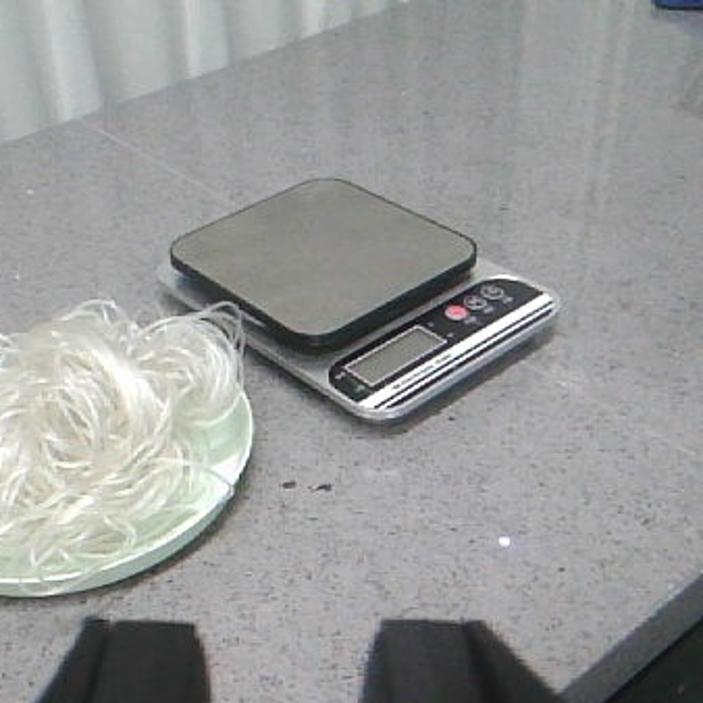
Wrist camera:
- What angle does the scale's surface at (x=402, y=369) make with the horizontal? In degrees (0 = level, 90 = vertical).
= 7 degrees.
